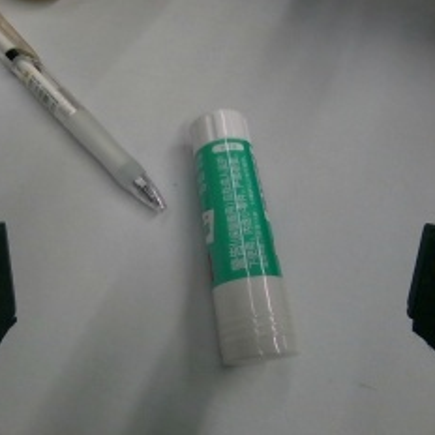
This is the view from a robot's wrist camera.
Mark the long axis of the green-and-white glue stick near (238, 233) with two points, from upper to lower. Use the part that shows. (215, 110) and (261, 361)
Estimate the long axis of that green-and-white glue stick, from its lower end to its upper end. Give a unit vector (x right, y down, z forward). x=-0.14, y=-0.91, z=0.40
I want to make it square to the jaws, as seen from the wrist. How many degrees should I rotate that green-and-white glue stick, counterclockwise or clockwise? turn it CW by 8 deg
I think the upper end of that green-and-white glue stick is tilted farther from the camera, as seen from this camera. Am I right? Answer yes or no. yes
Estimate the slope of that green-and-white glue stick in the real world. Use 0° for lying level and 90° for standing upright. 0 deg
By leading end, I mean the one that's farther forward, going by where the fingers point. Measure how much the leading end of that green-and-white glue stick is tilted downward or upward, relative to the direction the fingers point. up by 47 deg
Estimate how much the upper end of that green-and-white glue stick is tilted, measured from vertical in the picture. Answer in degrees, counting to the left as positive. 10
